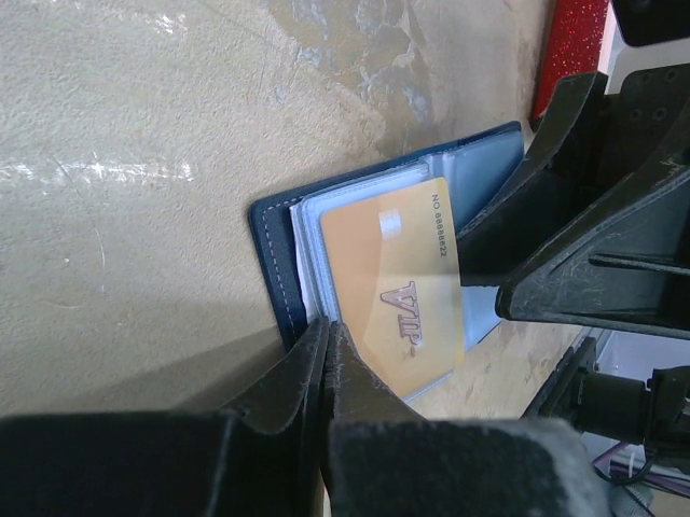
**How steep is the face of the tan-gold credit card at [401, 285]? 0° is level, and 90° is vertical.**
20 degrees

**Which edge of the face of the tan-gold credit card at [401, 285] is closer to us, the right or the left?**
Left

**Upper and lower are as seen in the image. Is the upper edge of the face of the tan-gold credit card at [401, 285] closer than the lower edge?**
Yes

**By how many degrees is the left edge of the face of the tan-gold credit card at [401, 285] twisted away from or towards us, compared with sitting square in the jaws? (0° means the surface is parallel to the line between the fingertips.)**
Towards by 29 degrees

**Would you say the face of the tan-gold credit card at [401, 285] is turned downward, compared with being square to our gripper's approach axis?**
No

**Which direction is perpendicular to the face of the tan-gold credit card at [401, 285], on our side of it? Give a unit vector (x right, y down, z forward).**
x=0.49, y=0.17, z=-0.86

